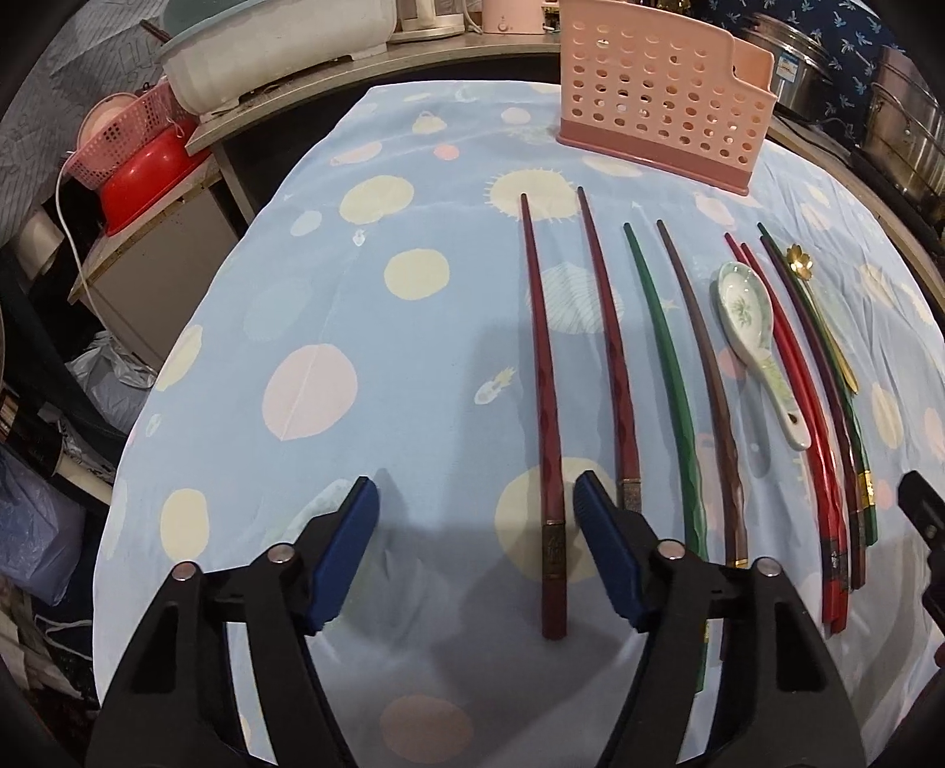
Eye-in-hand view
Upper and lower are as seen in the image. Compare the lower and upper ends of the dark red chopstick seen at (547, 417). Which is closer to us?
lower
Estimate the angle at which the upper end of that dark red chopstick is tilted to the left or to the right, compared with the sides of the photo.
4° left
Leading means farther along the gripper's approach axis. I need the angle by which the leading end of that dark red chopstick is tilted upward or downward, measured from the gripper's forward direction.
43° up
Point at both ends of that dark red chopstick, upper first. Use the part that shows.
(523, 194) and (552, 639)
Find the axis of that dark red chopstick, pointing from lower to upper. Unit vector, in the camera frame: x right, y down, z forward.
(0.04, -0.85, 0.52)
